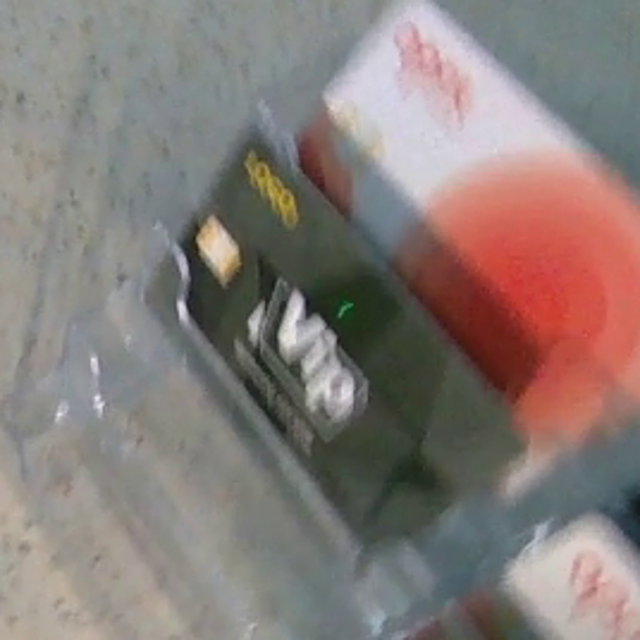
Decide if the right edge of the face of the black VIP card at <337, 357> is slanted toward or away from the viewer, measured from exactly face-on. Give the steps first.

Normal (right, down, forward): x=-0.57, y=0.14, z=-0.81
Result: Toward.

